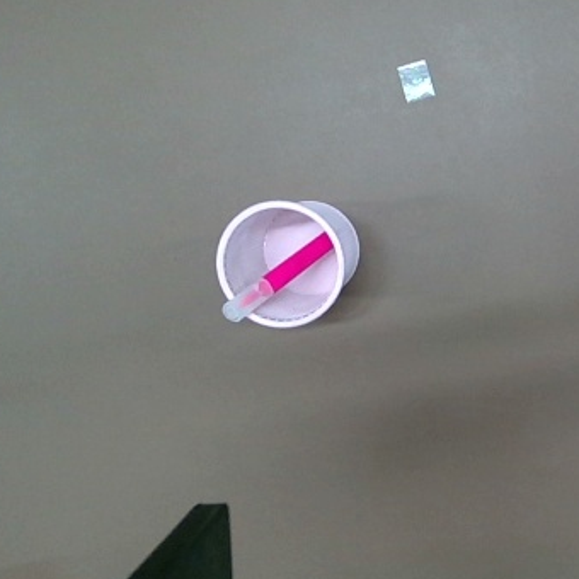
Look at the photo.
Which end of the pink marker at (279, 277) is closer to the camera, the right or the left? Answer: The left end
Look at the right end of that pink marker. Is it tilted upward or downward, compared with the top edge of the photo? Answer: Upward
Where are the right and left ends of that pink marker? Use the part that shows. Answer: (330, 238) and (226, 317)
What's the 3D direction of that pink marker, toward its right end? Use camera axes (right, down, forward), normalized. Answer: (0.73, -0.58, 0.36)
